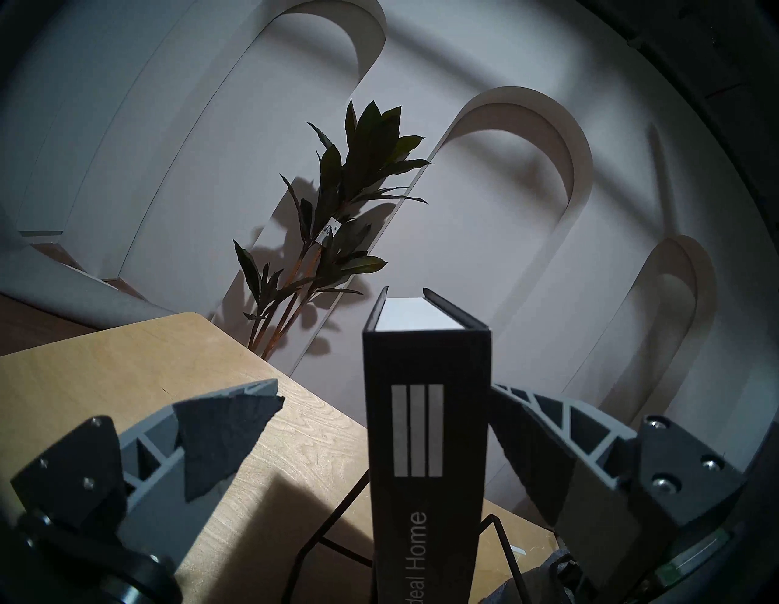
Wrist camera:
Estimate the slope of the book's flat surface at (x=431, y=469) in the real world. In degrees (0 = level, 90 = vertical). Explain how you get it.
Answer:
Normal (right, down, forward): [-0.04, 0.11, -0.99]
Up: [0.55, -0.83, -0.12]
Result: 90°.
